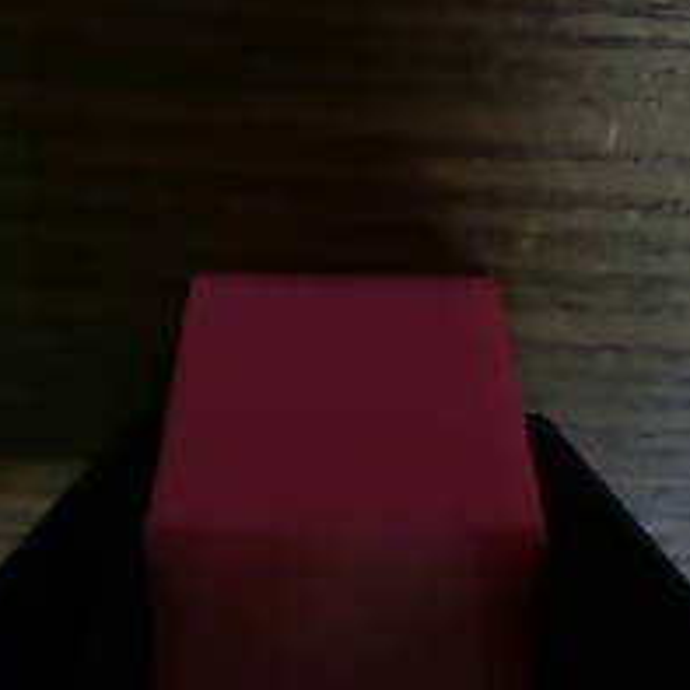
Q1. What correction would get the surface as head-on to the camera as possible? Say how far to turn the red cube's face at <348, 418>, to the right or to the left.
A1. Turn it to the left by 3°

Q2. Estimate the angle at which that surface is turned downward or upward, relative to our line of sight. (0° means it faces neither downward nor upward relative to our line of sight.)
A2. Upward by 47°

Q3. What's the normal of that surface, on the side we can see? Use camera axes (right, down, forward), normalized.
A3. x=0.04, y=-0.77, z=-0.64

